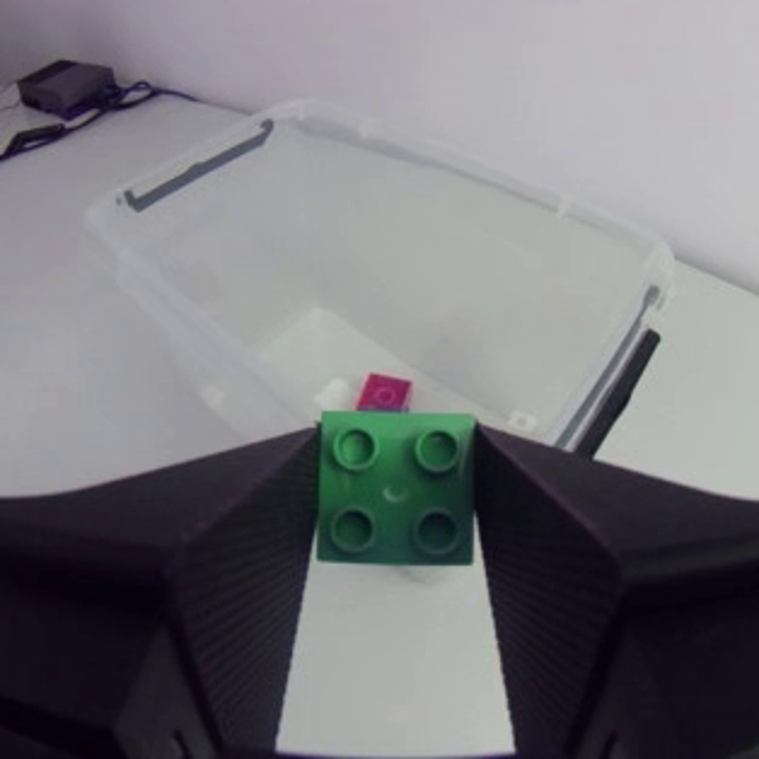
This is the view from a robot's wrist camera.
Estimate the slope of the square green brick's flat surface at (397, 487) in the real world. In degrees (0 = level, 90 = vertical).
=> 36 deg
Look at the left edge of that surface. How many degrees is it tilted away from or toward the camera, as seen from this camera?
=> 2 deg away
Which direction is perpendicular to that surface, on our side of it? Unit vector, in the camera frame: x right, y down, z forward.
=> (-0.06, -0.03, -1.00)
